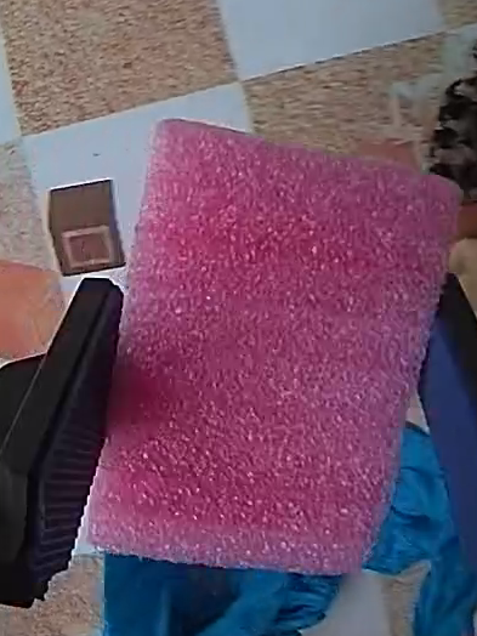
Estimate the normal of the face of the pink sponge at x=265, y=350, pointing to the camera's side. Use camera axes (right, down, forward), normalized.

[0.07, 0.20, -0.98]

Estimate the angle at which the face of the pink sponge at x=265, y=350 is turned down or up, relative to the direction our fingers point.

20 degrees up

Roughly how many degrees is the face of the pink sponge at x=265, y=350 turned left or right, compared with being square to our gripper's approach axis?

5 degrees right

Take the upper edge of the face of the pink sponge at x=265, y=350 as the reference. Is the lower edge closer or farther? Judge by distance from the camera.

farther

